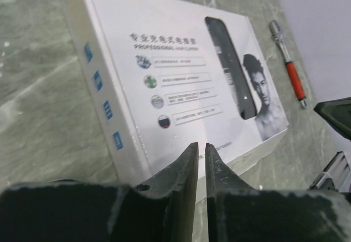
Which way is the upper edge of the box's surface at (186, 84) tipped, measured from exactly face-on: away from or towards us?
away
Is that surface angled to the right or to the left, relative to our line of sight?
right
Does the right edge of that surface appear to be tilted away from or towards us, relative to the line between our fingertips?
away
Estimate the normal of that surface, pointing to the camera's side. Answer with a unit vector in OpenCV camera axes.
(0.55, -0.27, -0.79)
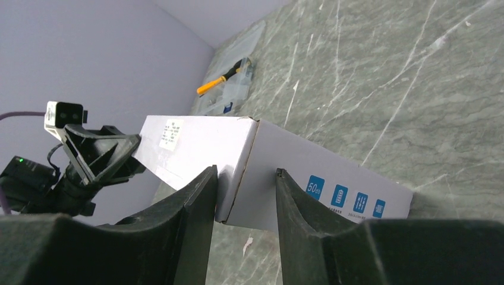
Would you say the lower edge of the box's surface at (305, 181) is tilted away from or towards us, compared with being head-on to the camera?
away
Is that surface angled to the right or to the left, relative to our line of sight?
right
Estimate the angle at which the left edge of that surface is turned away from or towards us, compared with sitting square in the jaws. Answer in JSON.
{"direction": "towards", "degrees": 35}
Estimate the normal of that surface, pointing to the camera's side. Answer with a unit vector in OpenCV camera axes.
(0.56, 0.11, -0.82)
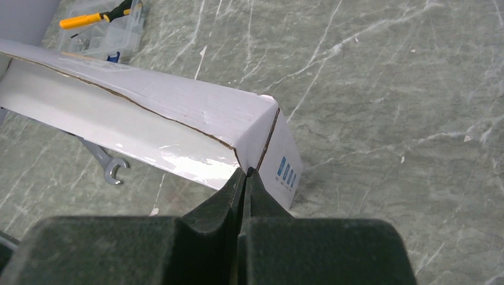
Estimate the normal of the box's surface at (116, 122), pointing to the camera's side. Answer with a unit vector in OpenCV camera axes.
(-0.28, -0.26, -0.93)
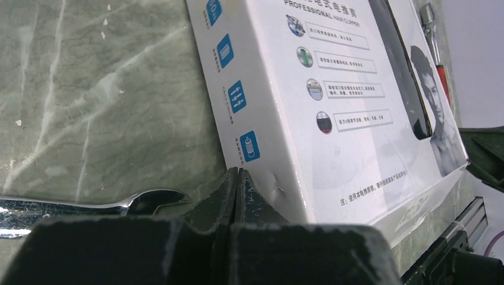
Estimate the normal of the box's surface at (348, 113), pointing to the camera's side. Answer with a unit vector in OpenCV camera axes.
(0.55, -0.24, -0.80)
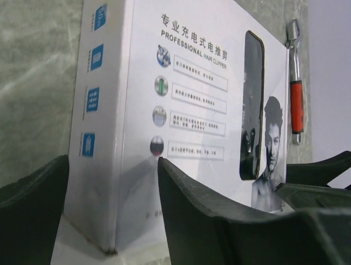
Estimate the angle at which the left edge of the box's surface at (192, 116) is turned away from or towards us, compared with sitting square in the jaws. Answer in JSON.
{"direction": "towards", "degrees": 38}
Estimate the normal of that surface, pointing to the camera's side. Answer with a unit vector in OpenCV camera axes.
(0.77, 0.00, -0.64)
